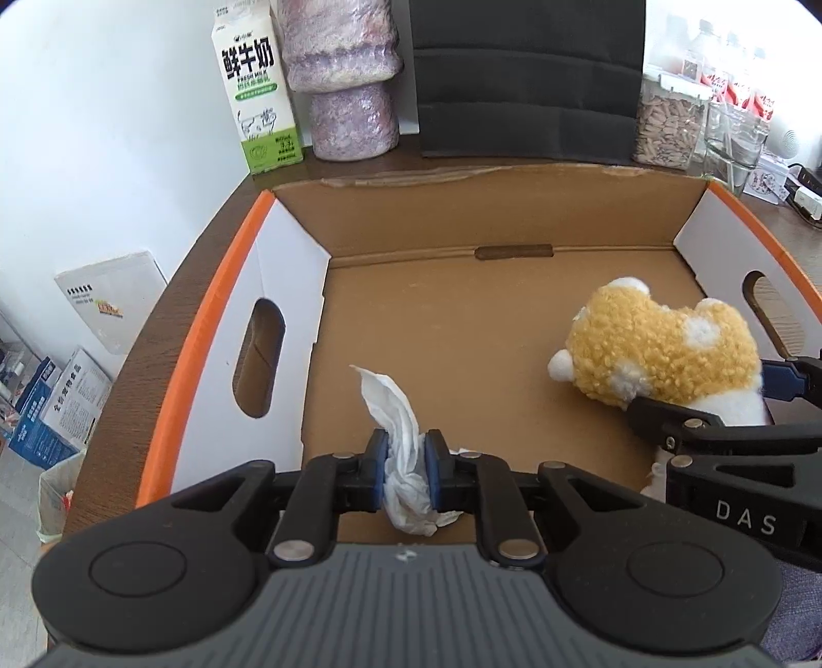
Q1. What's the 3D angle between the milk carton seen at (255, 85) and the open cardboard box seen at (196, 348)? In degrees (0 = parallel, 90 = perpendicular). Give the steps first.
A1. Ends: upper (237, 2); lower (277, 169)
Axis, lower to upper (right, down, forward): (-0.09, -0.68, -0.73)
Other ends: upper (268, 191); lower (150, 514)
Other axis, lower to upper: (-0.05, -0.74, 0.67)
Result: 89 degrees

